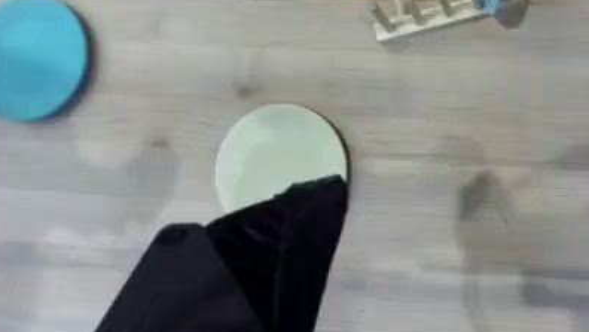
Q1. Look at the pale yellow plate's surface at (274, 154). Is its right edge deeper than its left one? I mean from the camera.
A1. no

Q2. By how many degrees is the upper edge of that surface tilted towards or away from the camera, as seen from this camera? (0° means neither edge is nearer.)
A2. away by 3 degrees

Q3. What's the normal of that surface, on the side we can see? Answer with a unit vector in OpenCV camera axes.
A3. [-0.39, -0.03, -0.92]

